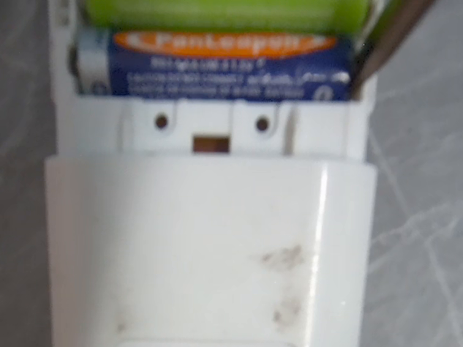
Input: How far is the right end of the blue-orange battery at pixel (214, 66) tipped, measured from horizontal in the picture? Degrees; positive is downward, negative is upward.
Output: 1
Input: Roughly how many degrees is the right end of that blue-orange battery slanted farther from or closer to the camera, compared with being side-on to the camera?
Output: 0°
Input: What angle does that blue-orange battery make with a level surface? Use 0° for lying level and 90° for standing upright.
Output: 7°
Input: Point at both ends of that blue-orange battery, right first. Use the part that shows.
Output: (353, 68) and (76, 65)
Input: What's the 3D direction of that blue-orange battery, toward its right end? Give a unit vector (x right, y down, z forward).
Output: x=1.00, y=0.03, z=0.04
